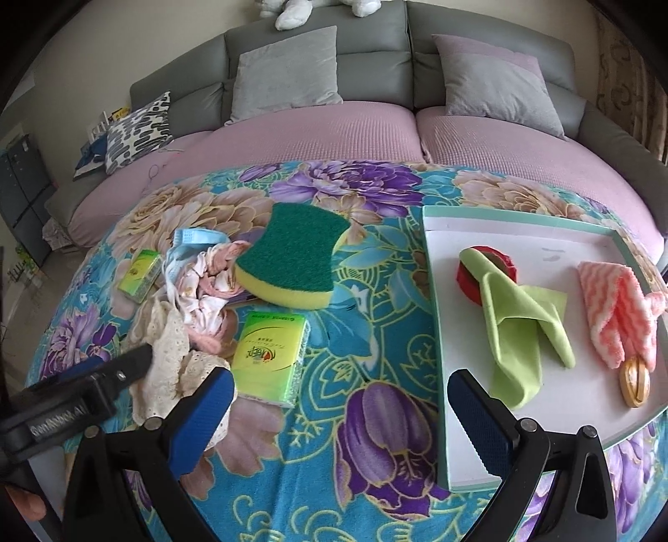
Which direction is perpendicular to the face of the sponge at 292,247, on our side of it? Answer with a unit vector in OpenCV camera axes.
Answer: x=0.18, y=-0.63, z=-0.75
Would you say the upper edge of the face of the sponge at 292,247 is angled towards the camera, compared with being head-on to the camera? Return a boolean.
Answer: False
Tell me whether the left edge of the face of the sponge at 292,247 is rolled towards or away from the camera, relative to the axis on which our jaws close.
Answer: Towards
